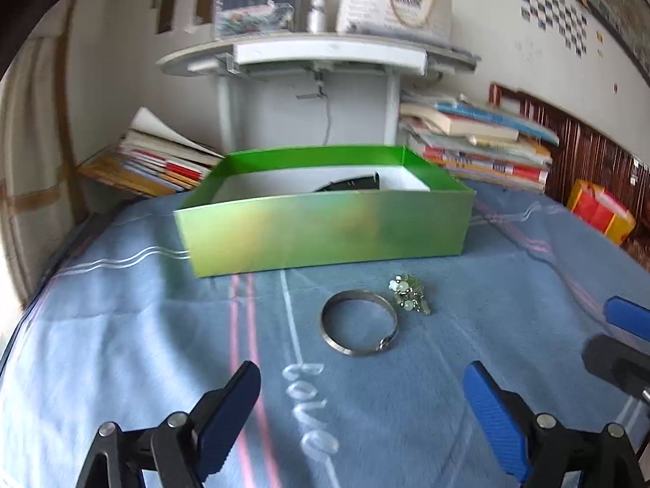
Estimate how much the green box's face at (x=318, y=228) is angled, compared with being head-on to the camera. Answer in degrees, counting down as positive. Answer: 29
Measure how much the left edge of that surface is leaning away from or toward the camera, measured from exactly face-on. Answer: 5° toward
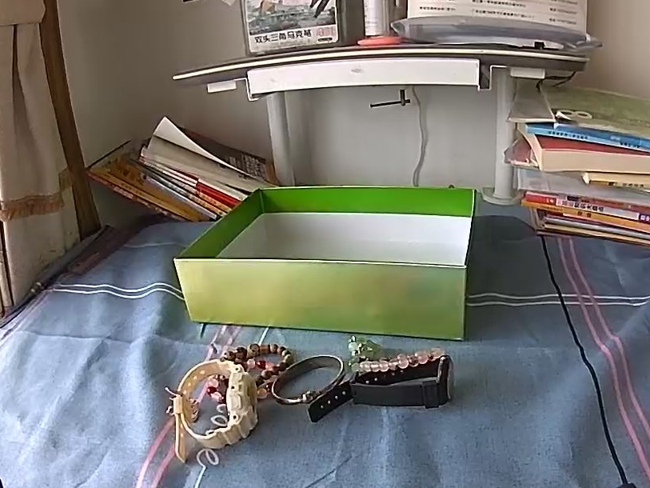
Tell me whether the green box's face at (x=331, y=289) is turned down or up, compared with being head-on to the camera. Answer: down
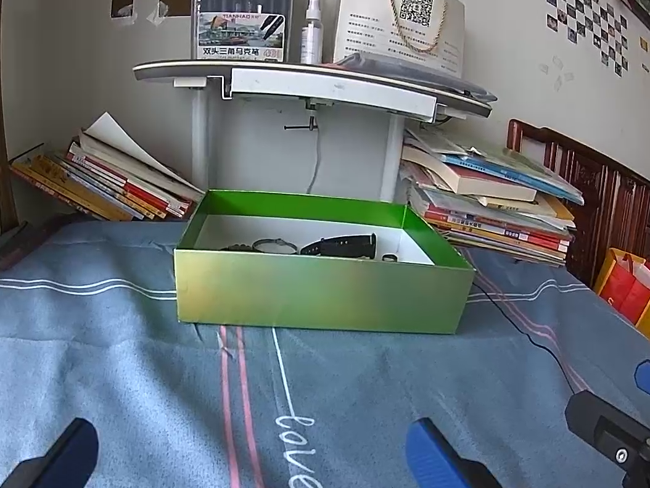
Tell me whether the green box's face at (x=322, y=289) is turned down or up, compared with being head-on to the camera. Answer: down
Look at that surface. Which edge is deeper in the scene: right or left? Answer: right
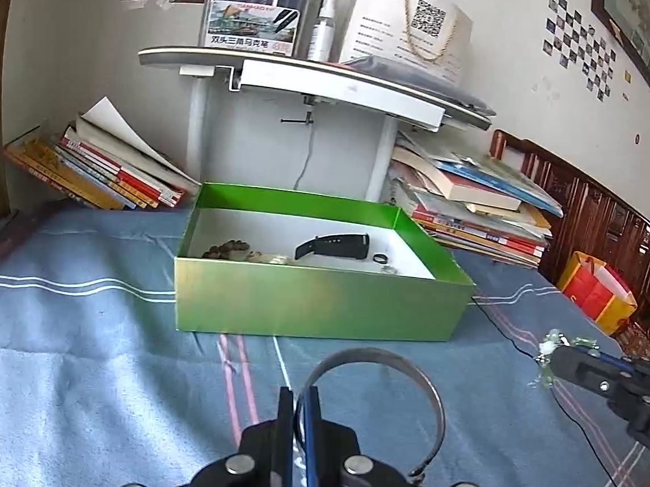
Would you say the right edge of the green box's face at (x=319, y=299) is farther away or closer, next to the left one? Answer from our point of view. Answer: farther away
